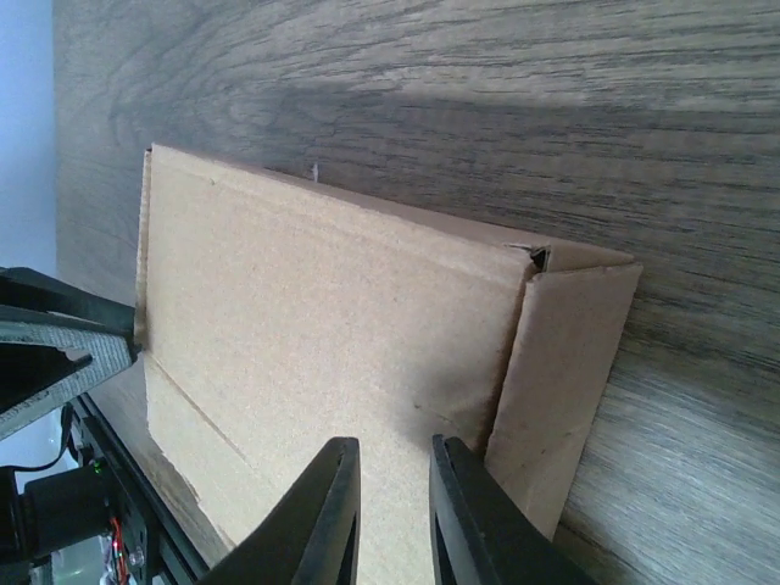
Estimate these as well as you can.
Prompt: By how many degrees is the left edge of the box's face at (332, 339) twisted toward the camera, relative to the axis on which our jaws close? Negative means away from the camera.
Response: -43

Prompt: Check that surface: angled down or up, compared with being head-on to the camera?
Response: Down

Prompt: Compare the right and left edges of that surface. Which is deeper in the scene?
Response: The left edge

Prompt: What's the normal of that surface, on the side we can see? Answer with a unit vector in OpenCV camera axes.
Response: [-0.69, 0.09, -0.72]

